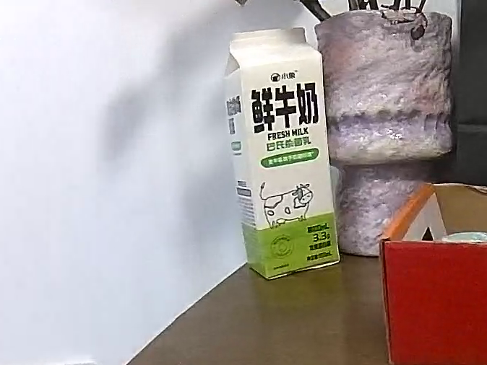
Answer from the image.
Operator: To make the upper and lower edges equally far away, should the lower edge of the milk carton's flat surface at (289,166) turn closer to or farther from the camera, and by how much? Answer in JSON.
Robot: {"turn": "closer", "degrees": 1}
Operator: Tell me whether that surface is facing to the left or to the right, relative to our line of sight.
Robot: Right.
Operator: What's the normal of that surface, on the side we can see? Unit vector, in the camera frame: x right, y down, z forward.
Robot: [0.21, 0.04, -0.98]
